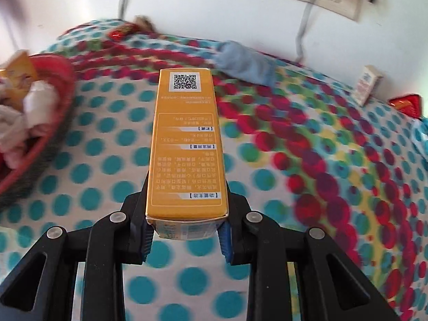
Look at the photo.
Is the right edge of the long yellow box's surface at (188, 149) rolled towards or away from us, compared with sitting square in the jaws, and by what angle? away by 1 degree
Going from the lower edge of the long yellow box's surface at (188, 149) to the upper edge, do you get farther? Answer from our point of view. yes
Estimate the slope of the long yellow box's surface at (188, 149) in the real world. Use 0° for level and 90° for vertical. 5 degrees
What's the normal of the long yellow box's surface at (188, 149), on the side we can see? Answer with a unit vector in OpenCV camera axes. [0.13, -0.46, -0.88]
